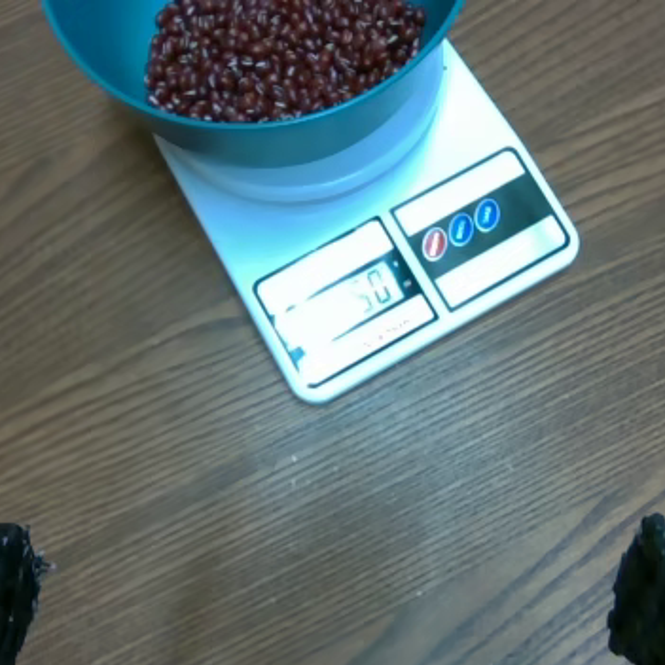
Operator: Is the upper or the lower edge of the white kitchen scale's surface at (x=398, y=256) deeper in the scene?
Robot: upper
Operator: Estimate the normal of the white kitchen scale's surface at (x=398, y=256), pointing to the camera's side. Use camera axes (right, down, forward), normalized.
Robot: x=0.01, y=-0.17, z=-0.99
